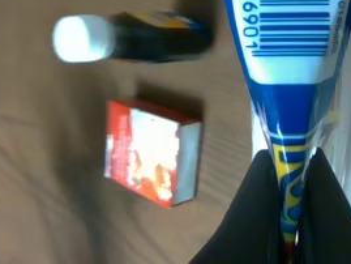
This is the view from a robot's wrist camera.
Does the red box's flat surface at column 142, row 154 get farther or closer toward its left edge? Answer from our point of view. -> farther
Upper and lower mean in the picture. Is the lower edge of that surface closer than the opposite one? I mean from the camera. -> no
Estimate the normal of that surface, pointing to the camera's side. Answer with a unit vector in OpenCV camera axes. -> x=-0.70, y=0.18, z=-0.69
